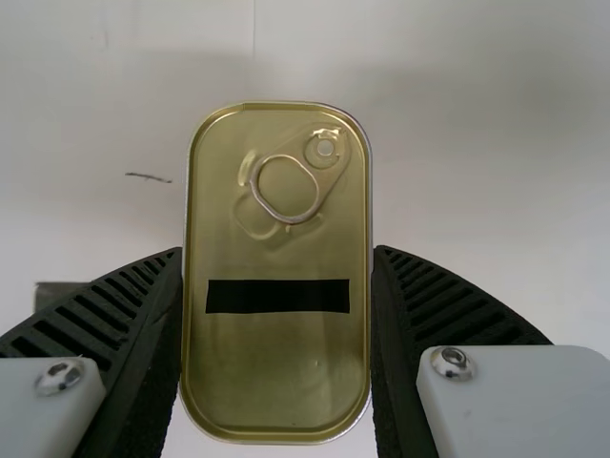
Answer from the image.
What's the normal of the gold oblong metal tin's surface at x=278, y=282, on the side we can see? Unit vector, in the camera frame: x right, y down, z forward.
[0.00, -0.08, -1.00]

